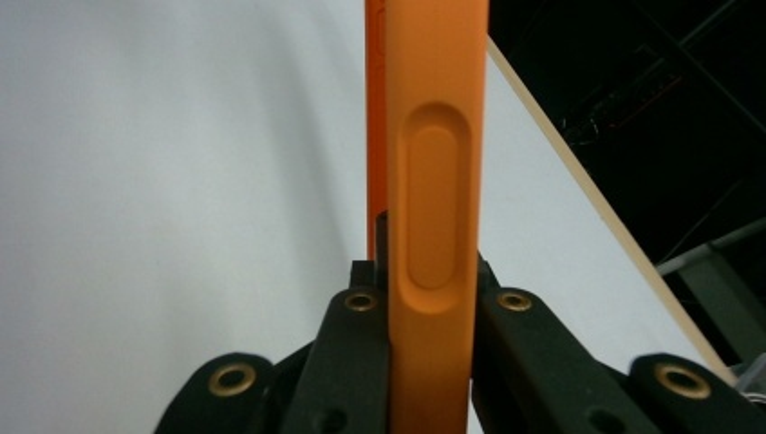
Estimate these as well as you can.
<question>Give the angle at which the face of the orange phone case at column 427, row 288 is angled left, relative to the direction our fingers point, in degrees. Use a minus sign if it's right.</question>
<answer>2</answer>
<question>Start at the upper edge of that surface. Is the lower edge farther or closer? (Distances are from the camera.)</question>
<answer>farther</answer>
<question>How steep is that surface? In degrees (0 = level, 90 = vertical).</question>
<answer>59 deg</answer>
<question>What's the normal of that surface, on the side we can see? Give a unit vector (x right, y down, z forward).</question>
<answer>x=-0.03, y=0.22, z=-0.97</answer>
